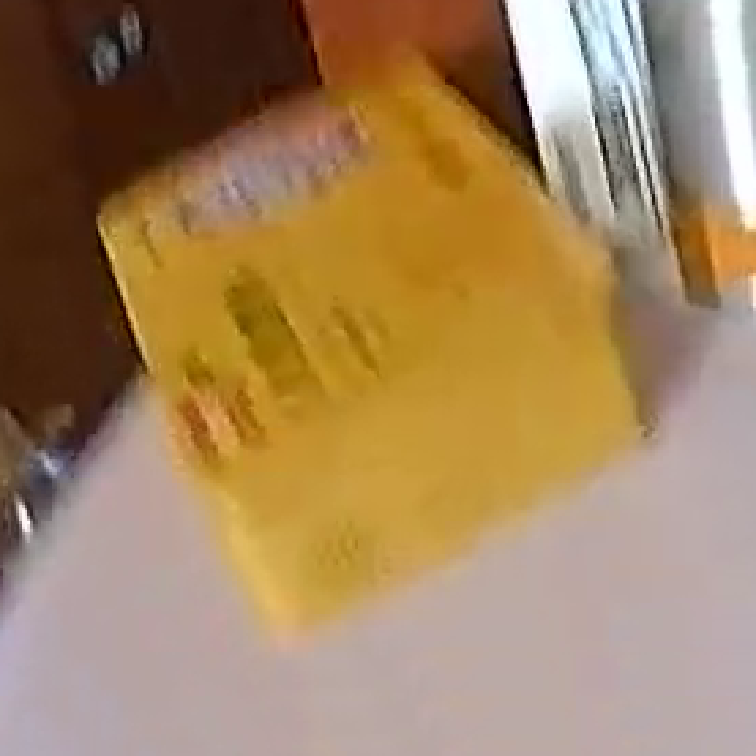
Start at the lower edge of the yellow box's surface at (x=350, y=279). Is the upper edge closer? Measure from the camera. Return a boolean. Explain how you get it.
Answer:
Normal (right, down, forward): x=-0.33, y=-0.79, z=-0.52
Result: False
